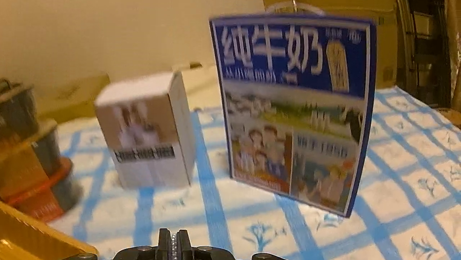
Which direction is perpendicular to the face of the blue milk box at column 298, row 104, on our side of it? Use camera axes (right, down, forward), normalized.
x=-0.53, y=0.42, z=-0.73
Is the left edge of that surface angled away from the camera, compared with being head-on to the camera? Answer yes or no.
Yes.
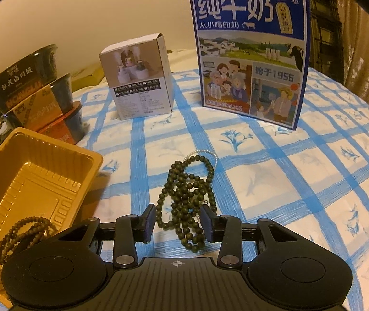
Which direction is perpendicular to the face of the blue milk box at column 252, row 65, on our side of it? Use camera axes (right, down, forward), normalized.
x=-0.54, y=0.60, z=-0.59
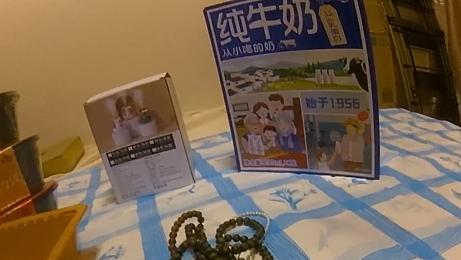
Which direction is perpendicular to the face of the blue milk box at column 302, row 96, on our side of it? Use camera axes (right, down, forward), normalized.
x=-0.43, y=0.24, z=-0.87
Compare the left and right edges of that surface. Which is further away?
The left edge.
